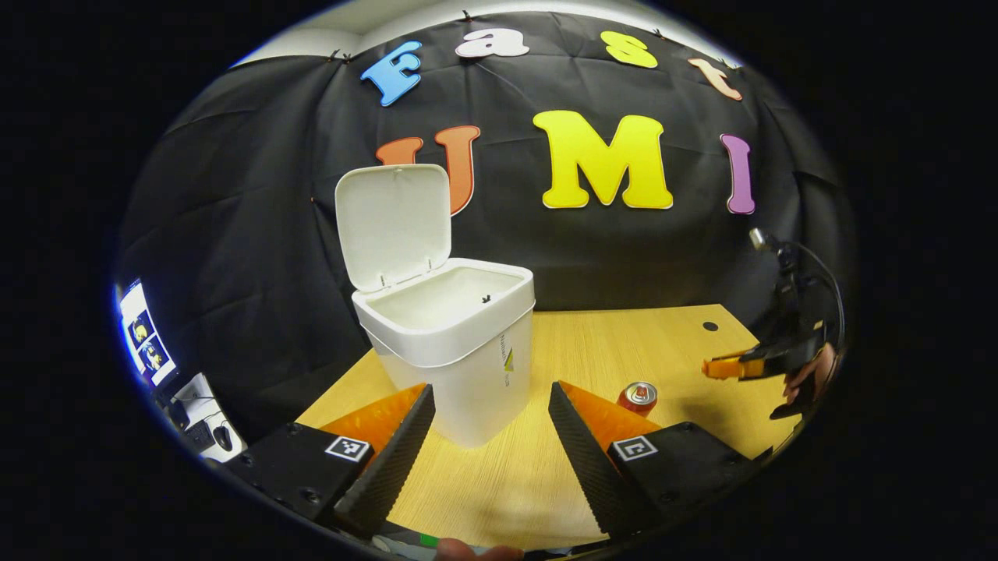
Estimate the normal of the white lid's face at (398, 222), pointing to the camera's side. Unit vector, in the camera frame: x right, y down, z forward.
(0.81, 0.25, -0.52)
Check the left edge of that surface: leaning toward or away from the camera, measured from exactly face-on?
toward
